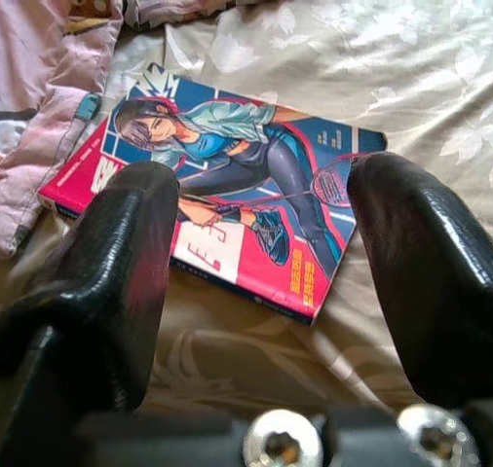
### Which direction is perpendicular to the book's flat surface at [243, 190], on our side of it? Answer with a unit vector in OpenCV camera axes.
x=-0.05, y=-0.50, z=-0.87

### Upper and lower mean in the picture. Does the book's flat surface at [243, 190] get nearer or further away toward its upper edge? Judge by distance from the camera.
Further away.

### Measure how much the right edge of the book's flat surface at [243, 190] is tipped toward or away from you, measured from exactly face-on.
4 degrees toward.

